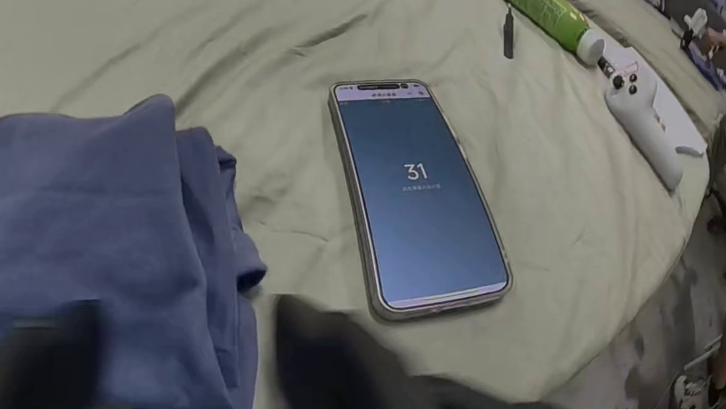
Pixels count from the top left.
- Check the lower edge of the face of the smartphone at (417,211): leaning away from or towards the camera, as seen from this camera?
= Towards
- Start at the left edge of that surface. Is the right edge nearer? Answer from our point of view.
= No
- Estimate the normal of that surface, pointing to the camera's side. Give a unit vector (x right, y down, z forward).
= [0.22, -0.55, -0.81]
